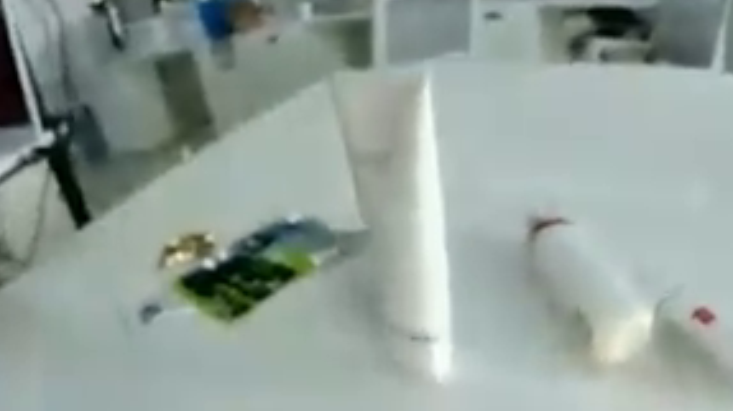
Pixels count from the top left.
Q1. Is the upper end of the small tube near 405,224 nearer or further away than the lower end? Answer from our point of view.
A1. nearer

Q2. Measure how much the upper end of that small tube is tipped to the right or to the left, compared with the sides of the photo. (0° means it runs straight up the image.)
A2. left by 8 degrees

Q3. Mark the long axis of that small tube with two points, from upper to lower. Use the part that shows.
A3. 378,67 and 423,384

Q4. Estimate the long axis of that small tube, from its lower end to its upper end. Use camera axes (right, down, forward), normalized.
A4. (-0.16, -0.90, -0.39)

